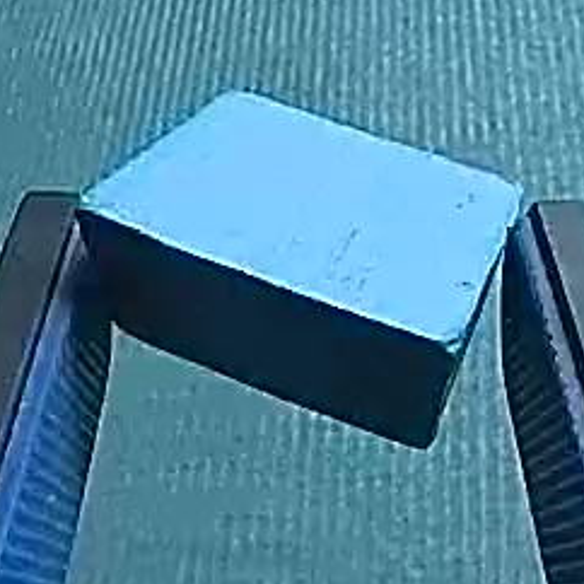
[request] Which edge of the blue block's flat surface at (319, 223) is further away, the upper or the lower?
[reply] Upper.
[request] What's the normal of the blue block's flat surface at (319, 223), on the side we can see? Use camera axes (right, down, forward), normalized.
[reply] (0.16, -0.77, -0.61)
